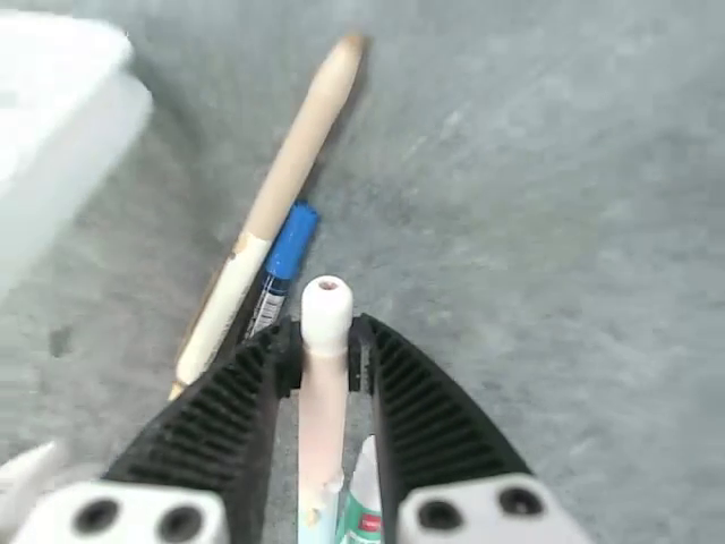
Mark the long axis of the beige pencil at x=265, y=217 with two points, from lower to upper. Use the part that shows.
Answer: x=172, y=400 and x=357, y=34
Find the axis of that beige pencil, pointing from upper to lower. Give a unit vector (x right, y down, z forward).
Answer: (-0.49, 0.82, 0.31)
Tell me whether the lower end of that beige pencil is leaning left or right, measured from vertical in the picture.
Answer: left
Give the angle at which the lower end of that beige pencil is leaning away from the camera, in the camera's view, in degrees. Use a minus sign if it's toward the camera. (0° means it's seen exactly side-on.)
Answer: 21
